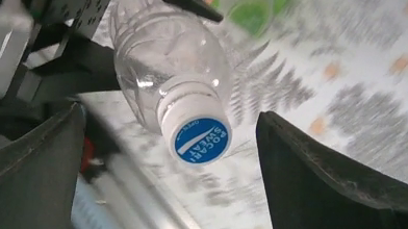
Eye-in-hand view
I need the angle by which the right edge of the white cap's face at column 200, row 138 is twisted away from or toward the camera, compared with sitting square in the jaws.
Away by 11°.
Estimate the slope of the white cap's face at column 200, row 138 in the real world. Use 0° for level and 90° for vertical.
61°.
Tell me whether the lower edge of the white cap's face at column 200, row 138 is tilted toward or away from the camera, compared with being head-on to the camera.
Away.
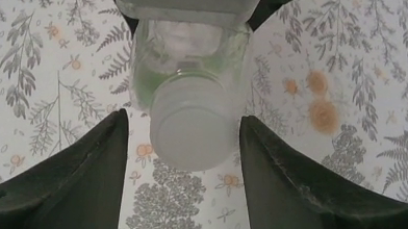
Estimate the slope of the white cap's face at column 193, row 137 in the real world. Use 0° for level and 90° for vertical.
44°.
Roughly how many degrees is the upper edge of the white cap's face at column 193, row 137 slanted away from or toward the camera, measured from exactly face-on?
Toward by 33°.
